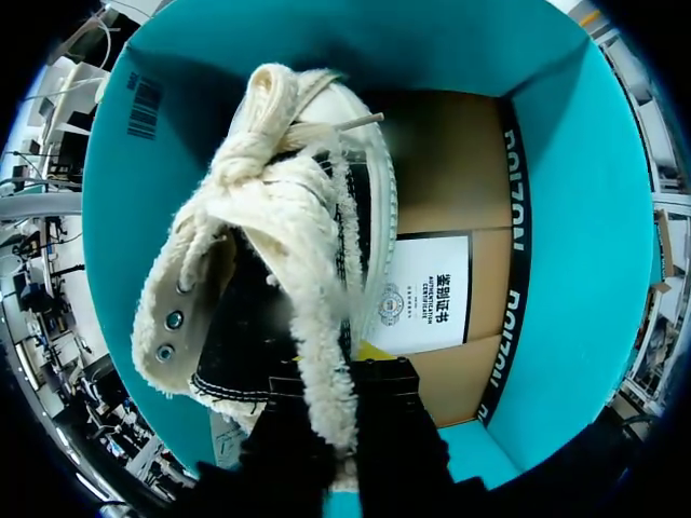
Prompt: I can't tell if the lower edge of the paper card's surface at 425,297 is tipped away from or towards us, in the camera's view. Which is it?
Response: away

